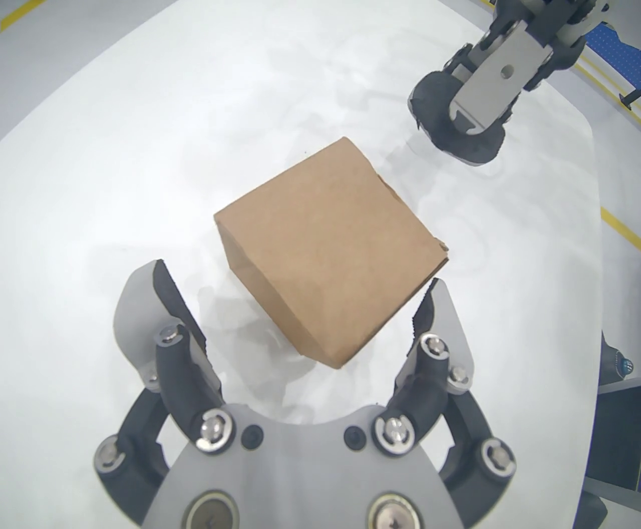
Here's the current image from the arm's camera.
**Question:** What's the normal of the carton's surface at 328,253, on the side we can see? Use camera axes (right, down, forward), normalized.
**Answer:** [0.27, -0.28, -0.92]

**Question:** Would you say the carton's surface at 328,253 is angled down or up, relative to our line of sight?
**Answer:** up

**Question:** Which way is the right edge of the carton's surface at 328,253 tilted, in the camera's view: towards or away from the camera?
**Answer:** away from the camera

